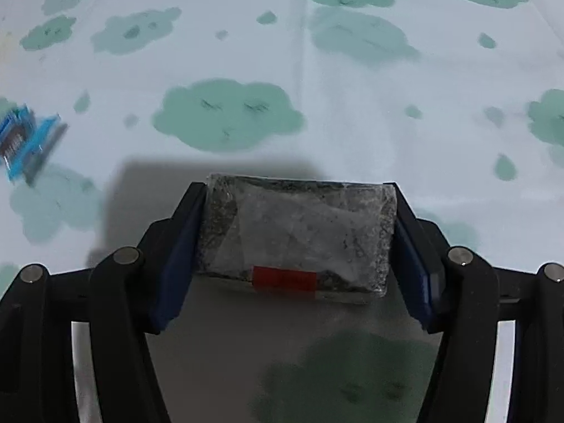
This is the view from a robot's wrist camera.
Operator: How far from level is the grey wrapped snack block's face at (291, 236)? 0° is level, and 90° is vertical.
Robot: 8°
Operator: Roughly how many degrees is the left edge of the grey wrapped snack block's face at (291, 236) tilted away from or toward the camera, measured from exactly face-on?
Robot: away by 5°
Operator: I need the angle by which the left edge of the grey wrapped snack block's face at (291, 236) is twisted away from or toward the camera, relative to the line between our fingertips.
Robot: away by 5°
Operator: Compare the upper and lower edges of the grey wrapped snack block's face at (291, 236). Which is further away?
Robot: upper
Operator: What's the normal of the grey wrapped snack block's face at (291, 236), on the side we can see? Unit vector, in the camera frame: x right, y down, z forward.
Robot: (-0.11, -0.22, -0.97)
